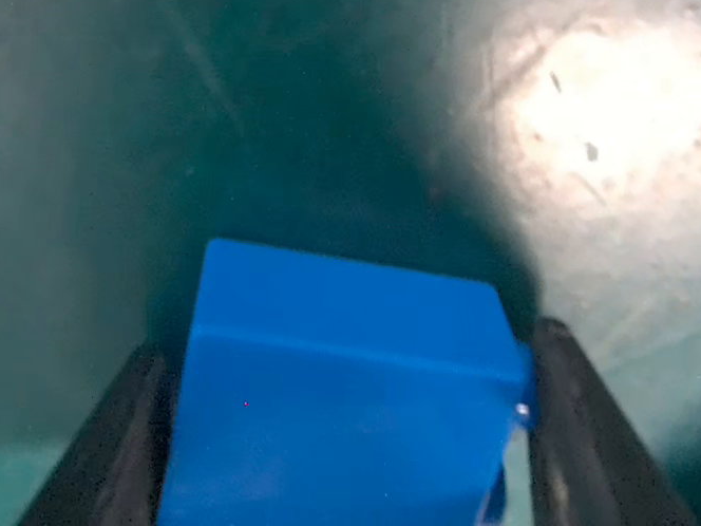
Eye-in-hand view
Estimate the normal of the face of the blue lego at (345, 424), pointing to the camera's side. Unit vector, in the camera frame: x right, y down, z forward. [0.07, 0.57, -0.82]
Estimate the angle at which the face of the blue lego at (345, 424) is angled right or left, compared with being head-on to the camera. right by 5°
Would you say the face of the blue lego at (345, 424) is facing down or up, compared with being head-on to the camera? down
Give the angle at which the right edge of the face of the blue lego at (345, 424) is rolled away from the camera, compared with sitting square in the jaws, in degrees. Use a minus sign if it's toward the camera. 2
